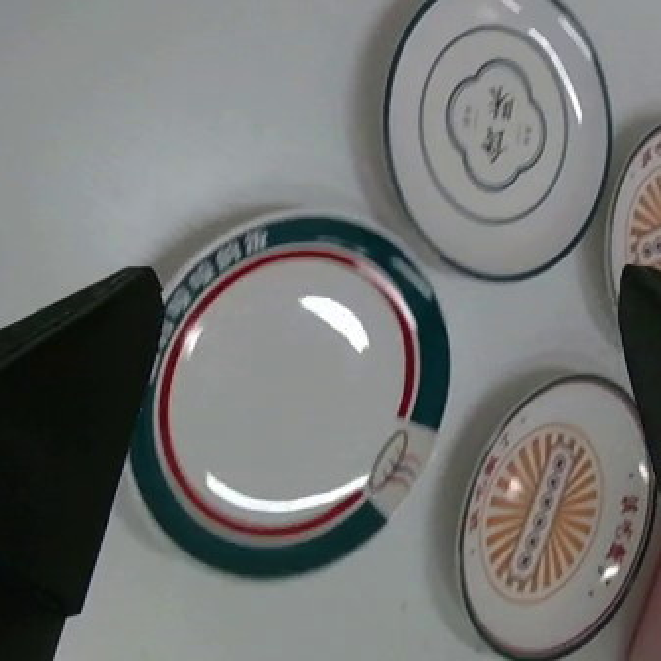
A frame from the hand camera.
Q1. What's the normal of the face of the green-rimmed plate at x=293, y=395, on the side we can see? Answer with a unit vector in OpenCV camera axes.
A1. [0.49, 0.17, -0.85]

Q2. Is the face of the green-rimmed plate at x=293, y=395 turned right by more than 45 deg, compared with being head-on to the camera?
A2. nope

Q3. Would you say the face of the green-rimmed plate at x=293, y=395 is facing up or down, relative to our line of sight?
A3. down

